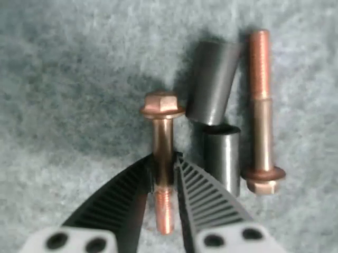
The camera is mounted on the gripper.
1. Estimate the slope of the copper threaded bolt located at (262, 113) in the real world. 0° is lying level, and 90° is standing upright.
4°
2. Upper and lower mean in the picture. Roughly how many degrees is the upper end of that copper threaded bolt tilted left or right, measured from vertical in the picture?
left by 3°
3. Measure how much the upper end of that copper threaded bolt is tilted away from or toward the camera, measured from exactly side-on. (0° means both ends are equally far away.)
toward by 12°
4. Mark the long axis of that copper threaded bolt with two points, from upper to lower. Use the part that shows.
(257, 30) and (267, 194)
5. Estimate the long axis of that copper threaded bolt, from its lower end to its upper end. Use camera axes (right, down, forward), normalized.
(-0.13, -0.97, -0.20)
